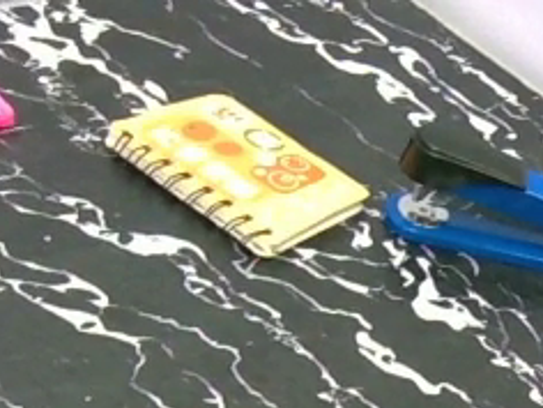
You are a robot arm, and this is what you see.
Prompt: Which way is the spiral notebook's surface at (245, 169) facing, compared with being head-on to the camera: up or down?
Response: up

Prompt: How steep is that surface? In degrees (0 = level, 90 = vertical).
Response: 1 degree

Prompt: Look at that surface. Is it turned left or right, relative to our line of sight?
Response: right

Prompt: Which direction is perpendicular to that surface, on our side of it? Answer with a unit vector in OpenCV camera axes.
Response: x=0.11, y=-0.78, z=-0.61

